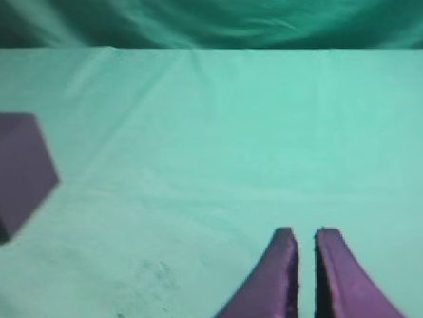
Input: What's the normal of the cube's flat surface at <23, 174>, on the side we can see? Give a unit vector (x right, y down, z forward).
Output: (0.96, 0.02, -0.28)
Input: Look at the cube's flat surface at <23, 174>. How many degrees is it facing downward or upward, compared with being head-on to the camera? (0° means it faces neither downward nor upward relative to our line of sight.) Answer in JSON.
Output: {"direction": "down", "degrees": 4}
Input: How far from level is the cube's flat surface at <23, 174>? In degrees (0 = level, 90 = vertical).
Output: 90°
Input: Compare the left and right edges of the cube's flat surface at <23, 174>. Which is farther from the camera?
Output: the right edge
